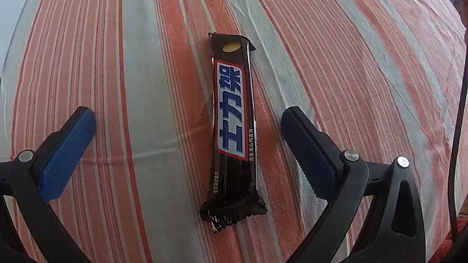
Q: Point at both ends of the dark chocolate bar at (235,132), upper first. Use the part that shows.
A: (228,32) and (235,230)
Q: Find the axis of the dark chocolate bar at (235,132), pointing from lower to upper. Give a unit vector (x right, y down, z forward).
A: (-0.05, -0.98, 0.17)
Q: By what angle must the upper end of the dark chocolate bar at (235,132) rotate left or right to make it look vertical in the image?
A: turn it right by 2 degrees
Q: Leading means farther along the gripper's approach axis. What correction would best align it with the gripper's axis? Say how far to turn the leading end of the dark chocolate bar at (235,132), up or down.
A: turn it down by 43 degrees
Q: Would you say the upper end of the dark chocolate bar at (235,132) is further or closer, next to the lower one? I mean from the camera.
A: further
